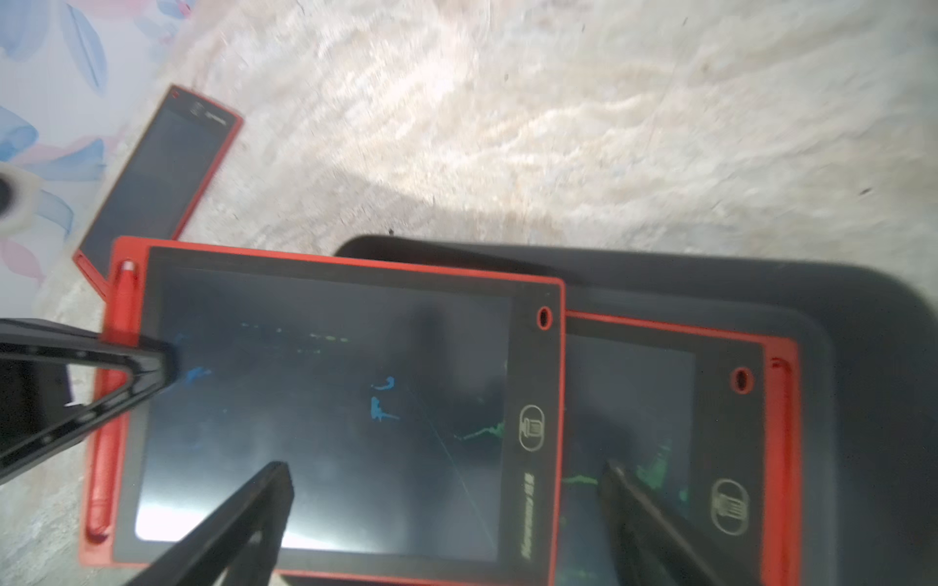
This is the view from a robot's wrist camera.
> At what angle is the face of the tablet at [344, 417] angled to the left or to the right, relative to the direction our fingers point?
0 deg.
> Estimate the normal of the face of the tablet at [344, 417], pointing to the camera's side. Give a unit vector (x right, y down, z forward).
(0.06, -0.12, -0.99)
